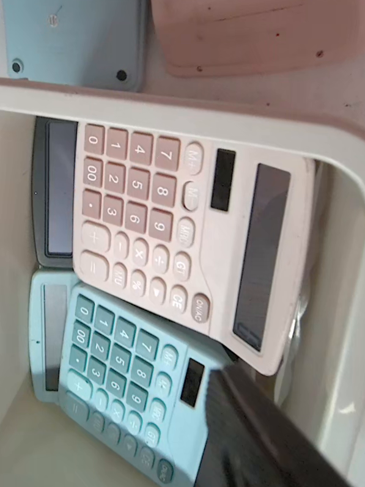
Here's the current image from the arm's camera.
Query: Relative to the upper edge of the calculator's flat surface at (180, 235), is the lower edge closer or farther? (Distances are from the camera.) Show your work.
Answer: Normal (right, down, forward): (-0.32, 0.33, -0.89)
Result: Farther.
